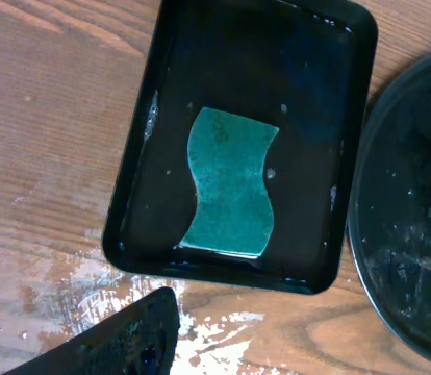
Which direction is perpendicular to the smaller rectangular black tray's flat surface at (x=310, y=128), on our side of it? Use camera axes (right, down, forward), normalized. [0.03, -0.05, -1.00]
